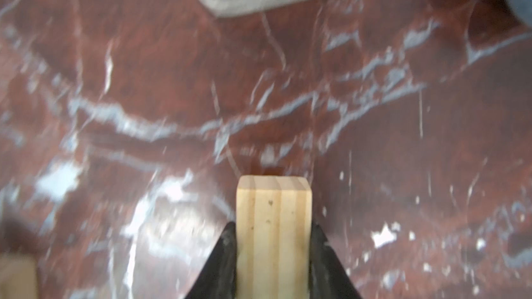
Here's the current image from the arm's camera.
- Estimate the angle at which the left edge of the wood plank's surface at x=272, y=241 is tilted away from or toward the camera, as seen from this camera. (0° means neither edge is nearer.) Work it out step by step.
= Normal (right, down, forward): [0.01, 0.17, -0.99]
Result: toward the camera by 3 deg
